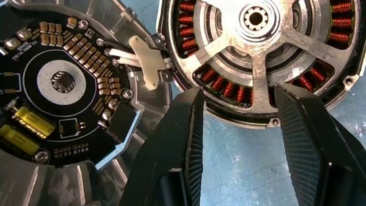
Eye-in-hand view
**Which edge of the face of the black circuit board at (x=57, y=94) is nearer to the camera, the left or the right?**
left

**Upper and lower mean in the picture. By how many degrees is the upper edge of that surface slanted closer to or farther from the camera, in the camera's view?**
16 degrees farther

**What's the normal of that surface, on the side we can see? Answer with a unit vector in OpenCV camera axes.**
(0.68, -0.25, -0.69)

